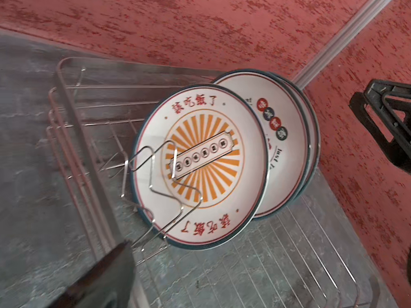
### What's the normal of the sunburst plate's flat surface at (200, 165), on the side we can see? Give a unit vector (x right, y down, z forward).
[-0.45, -0.05, -0.89]

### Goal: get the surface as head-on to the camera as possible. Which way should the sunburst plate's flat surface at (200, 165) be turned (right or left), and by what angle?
Turn it 28 degrees right

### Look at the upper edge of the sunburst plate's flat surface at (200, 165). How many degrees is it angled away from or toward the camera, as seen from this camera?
1 degree away

